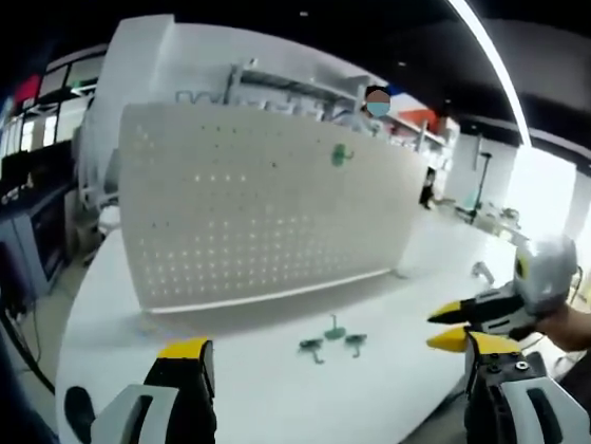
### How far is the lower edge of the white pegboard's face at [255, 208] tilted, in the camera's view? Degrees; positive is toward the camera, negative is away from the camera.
-18

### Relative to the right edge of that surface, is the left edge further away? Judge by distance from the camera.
No.

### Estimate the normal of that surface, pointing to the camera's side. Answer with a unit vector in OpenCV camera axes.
(0.42, 0.36, -0.83)

